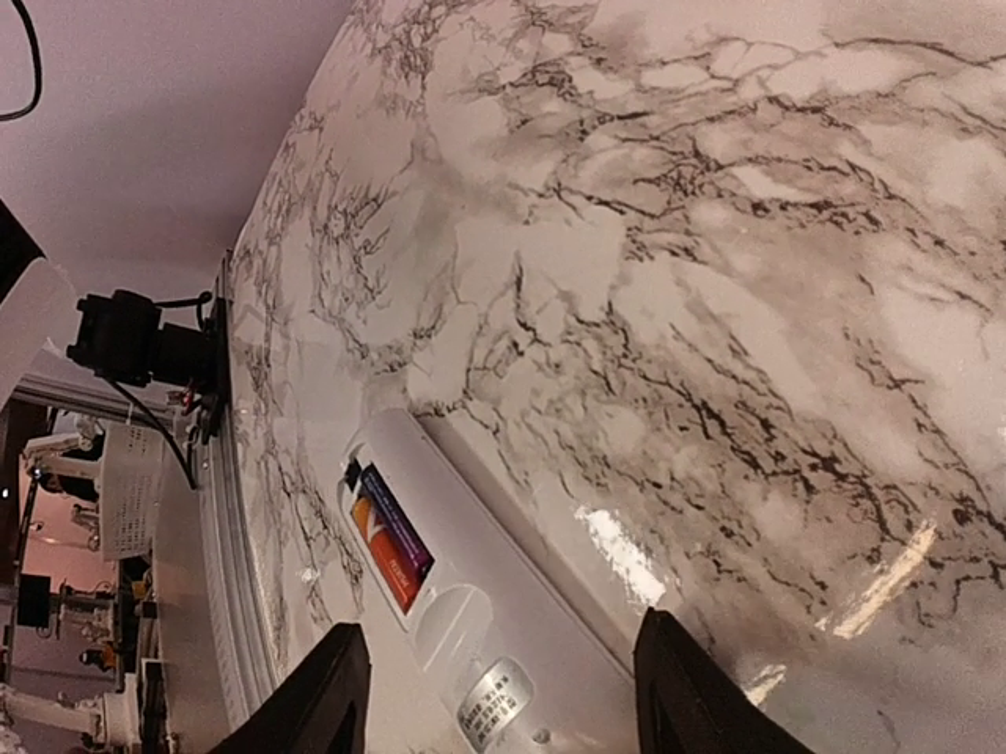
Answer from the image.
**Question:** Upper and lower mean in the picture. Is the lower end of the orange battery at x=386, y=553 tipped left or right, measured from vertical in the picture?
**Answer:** right

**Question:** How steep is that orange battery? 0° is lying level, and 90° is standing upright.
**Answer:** 1 degree

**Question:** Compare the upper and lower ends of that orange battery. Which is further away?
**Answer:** upper

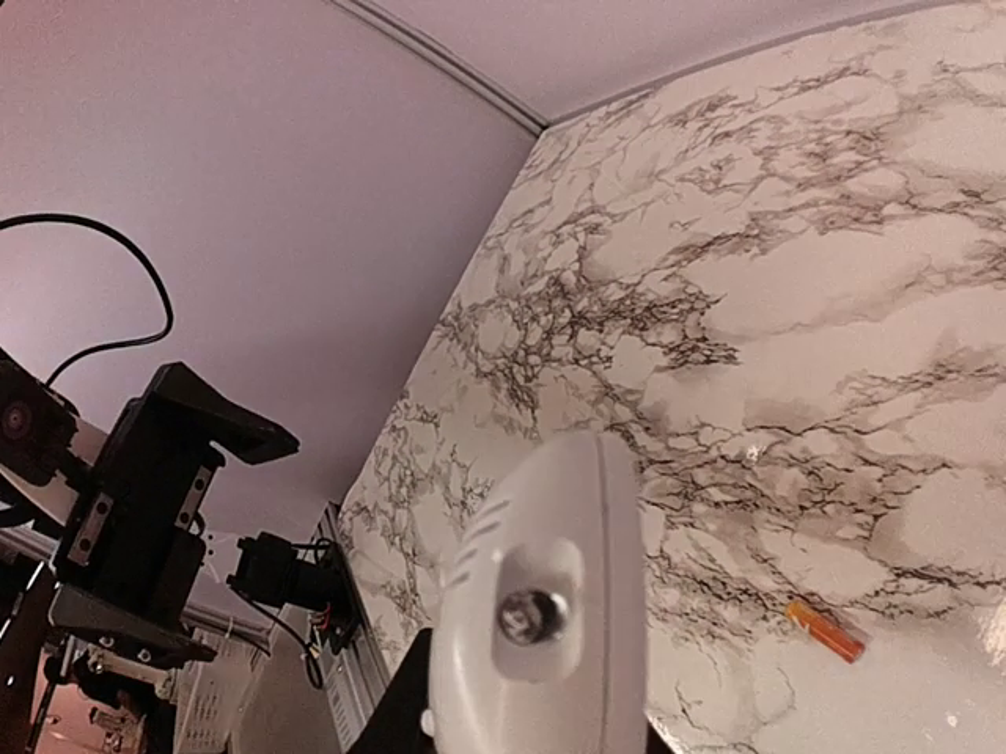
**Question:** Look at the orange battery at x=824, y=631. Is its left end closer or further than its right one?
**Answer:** further

